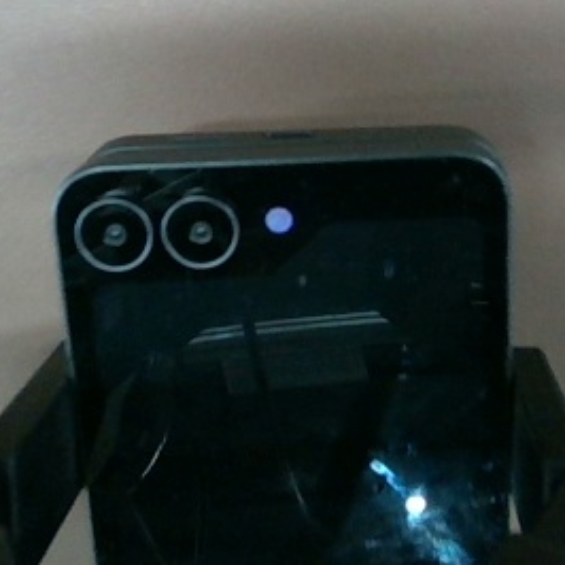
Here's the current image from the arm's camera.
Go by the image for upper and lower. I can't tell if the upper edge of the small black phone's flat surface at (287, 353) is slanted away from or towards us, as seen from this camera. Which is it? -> Towards us.
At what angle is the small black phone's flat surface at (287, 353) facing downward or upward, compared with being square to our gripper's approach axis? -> 2 degrees downward.
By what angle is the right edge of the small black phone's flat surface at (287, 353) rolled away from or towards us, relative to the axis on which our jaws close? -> 3 degrees away from us.
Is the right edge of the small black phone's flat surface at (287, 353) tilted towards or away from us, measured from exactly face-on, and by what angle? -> 2 degrees towards us.
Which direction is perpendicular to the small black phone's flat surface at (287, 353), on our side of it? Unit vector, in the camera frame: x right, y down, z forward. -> x=-0.04, y=0.37, z=-0.93
